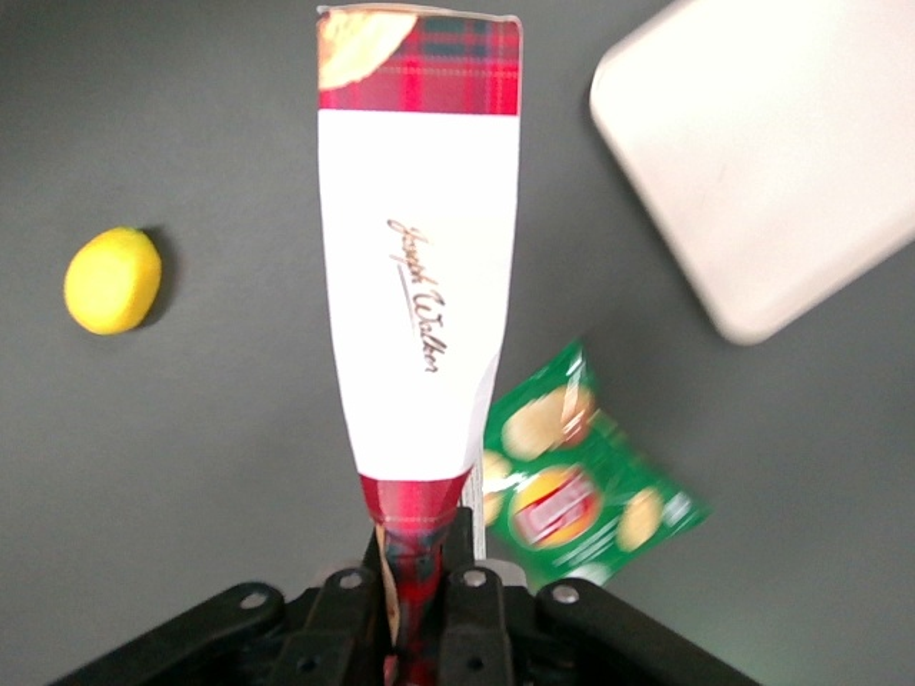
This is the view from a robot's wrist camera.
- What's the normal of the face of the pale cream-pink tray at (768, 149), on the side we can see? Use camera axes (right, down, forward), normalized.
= [-0.01, 0.20, -0.98]
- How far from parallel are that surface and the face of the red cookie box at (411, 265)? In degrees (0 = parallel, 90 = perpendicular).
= 7 degrees
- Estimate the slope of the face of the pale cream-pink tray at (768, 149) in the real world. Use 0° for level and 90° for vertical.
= 4 degrees
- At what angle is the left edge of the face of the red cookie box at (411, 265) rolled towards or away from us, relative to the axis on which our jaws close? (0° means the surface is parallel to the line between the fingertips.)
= towards by 6 degrees
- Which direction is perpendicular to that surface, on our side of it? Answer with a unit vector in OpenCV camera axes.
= [0.10, 0.14, -0.98]
